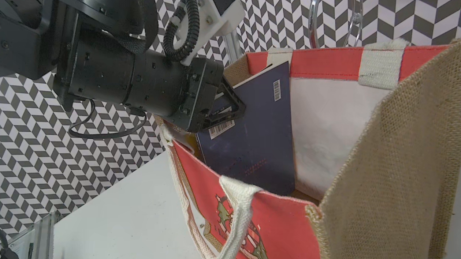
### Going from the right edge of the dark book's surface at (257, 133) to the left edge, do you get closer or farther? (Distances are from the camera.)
Closer.

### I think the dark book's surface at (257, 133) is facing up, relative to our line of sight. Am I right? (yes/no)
No.

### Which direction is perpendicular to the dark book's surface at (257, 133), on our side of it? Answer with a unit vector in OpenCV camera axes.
[0.61, 0.27, -0.75]

